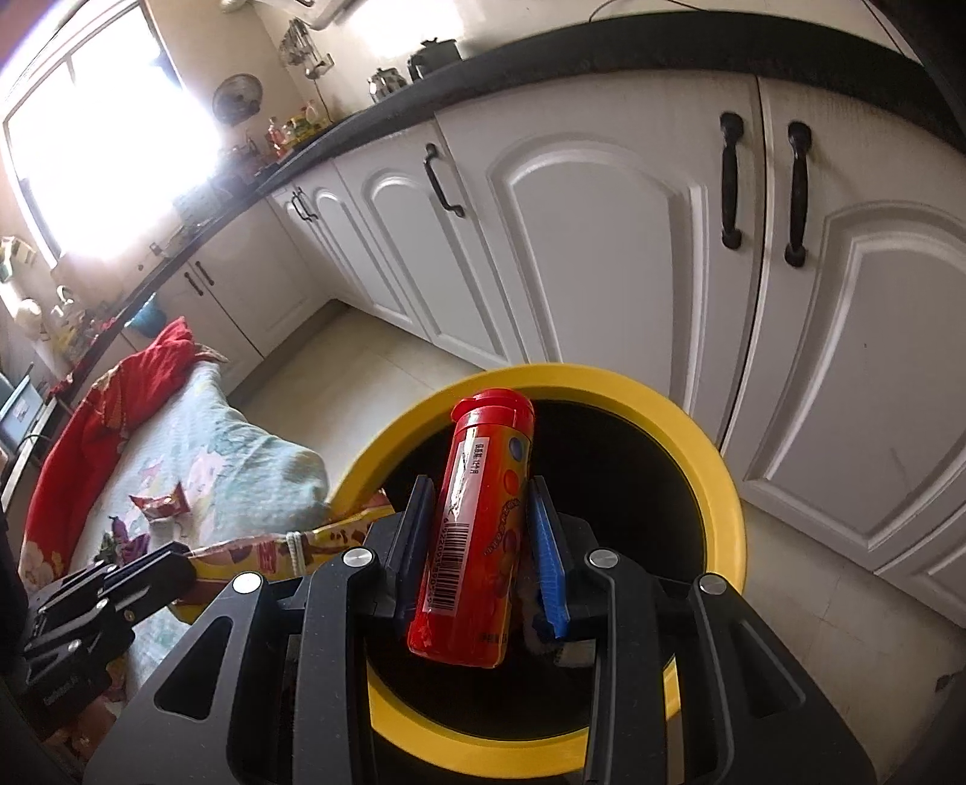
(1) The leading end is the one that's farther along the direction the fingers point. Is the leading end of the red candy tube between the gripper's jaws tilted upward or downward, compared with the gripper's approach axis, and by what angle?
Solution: 43° upward
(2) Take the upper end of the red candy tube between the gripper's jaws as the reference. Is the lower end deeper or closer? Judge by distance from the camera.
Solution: closer
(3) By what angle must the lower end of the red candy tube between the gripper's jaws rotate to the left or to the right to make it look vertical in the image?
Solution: turn it 9° to the right
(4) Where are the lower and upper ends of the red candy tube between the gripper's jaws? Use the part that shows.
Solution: x=454, y=665 and x=500, y=387
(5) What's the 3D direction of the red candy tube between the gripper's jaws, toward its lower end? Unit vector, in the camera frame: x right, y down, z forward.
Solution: x=-0.15, y=0.83, z=-0.54
